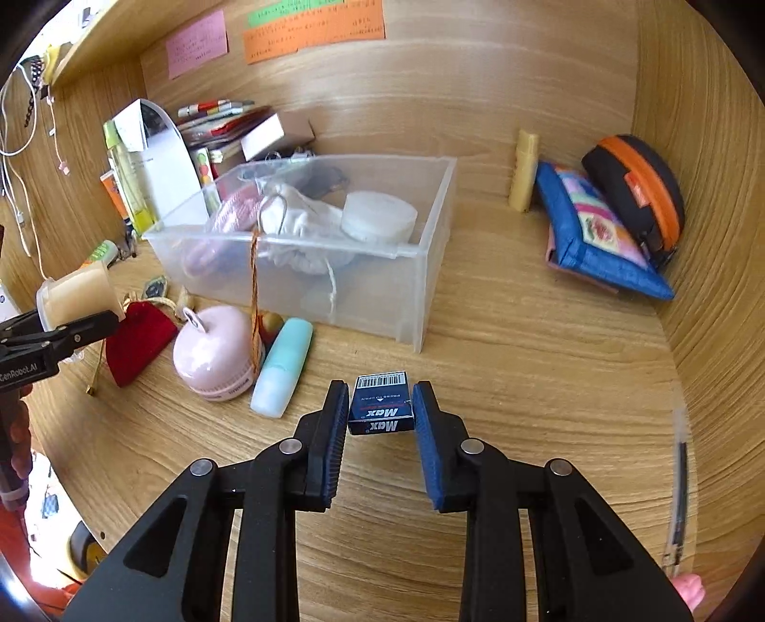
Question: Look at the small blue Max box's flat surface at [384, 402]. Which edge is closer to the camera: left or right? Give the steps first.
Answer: Normal (right, down, forward): x=-0.13, y=-0.93, z=-0.35
Result: right

